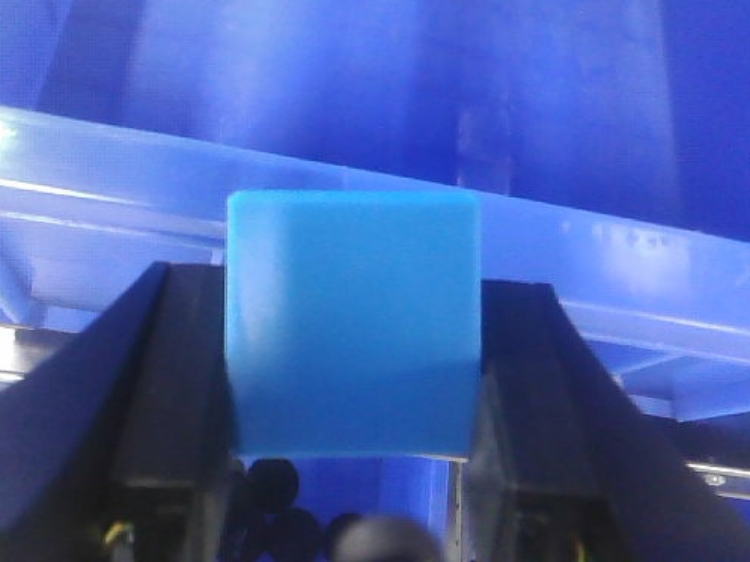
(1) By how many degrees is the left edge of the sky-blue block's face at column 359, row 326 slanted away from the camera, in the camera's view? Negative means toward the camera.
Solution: -4
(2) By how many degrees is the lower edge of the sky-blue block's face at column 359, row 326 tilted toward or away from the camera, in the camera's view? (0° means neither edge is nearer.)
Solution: away by 12°
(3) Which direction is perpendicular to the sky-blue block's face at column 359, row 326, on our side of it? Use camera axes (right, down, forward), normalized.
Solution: [0.09, 0.14, -0.99]
